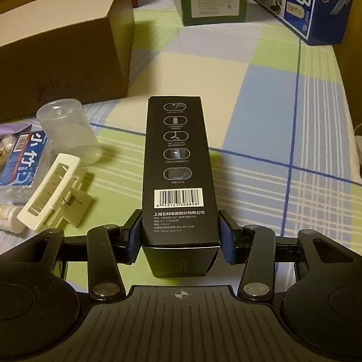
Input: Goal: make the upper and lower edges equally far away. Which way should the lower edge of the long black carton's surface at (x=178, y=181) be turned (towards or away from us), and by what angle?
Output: Turn it away from us by 35 degrees.
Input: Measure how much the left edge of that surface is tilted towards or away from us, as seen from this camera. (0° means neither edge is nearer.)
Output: Away by 1 degree.
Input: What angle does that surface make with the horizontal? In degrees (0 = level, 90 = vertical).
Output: 5 degrees.
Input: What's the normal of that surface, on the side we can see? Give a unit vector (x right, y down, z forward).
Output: [-0.01, -0.57, -0.82]
